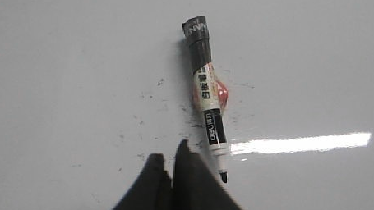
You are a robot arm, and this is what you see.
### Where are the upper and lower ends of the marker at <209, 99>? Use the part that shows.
<193, 17> and <226, 182>

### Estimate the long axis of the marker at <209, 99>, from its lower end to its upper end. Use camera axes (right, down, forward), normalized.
(-0.18, -0.97, 0.15)

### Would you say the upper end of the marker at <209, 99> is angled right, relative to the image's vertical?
No

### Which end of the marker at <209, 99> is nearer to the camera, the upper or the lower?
Lower

